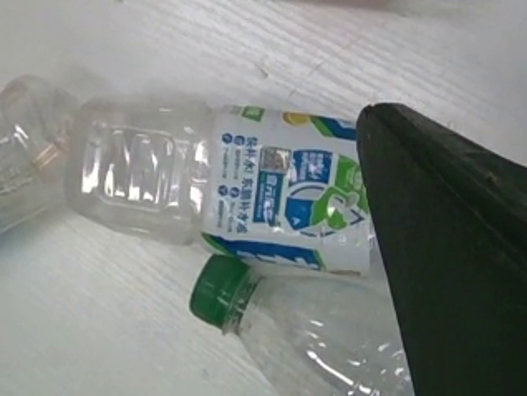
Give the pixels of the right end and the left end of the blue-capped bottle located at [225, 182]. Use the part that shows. [391, 222] and [68, 144]
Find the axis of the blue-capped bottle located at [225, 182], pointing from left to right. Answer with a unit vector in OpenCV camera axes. (0.95, 0.22, -0.20)
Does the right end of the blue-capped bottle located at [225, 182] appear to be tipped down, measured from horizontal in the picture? Yep
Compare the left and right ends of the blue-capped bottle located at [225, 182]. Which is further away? The left end
